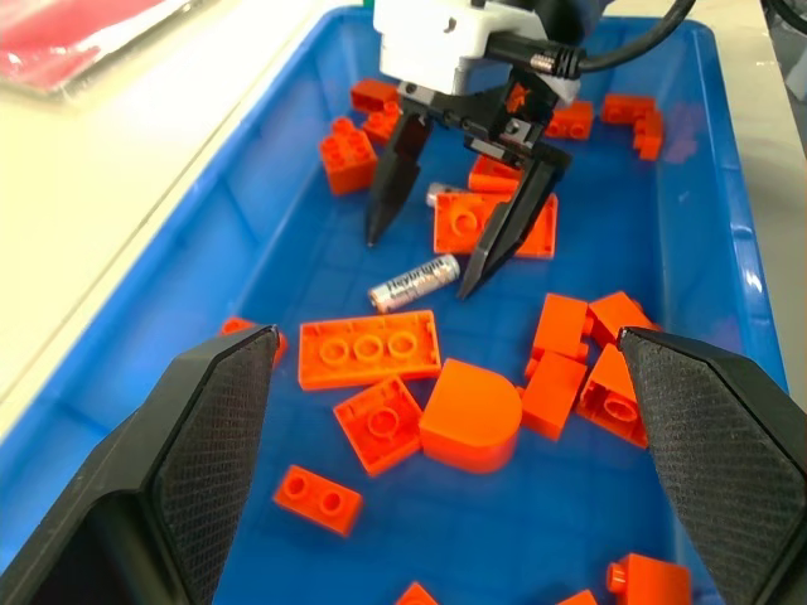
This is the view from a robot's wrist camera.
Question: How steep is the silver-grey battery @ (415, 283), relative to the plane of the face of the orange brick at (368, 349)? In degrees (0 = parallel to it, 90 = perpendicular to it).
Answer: 4°

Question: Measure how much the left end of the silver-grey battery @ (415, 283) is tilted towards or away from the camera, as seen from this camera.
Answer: Towards the camera by 18°

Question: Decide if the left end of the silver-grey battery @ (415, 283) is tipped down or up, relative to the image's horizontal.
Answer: Down

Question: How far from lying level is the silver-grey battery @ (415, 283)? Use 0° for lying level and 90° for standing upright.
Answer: 2°

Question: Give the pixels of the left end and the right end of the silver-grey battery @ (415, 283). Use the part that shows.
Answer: (373, 305) and (457, 261)

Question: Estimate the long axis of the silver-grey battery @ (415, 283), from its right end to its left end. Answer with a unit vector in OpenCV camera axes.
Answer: [-0.85, 0.45, -0.27]

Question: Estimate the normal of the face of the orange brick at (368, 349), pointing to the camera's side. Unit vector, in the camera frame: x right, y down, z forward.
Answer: [-0.10, -0.54, -0.84]

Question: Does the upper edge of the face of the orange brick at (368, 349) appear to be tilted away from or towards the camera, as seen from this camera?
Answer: Away from the camera

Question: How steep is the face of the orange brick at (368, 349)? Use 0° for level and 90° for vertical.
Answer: 4°

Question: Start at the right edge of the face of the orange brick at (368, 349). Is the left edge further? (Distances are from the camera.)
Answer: Yes

